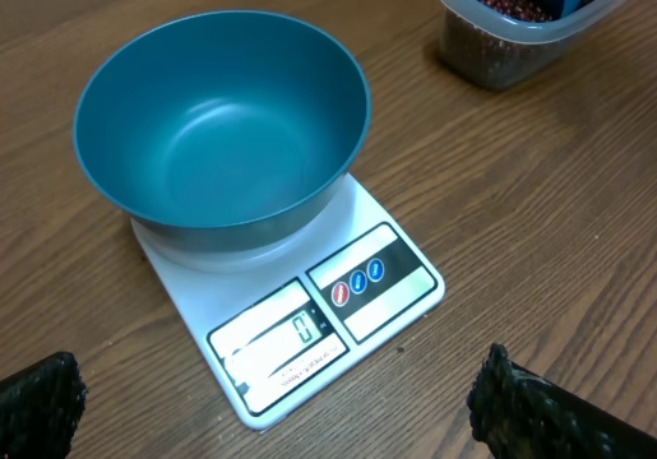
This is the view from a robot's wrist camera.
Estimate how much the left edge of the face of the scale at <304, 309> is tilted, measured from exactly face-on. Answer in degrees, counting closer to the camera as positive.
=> 3
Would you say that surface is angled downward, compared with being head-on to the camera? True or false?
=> False
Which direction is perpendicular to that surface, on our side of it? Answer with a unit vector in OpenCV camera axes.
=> x=0.11, y=-0.43, z=-0.90
